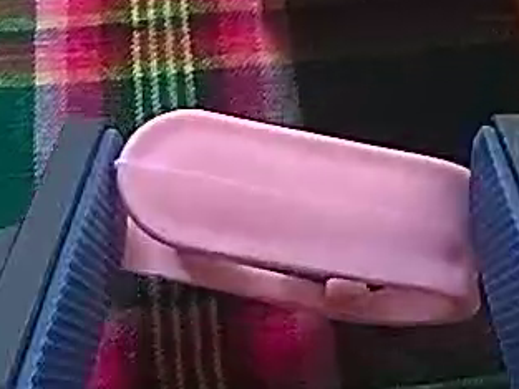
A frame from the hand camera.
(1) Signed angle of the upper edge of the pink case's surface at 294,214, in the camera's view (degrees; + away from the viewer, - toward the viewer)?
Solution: 17
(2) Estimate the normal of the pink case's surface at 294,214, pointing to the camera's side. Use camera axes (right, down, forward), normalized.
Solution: x=0.02, y=-0.31, z=-0.95
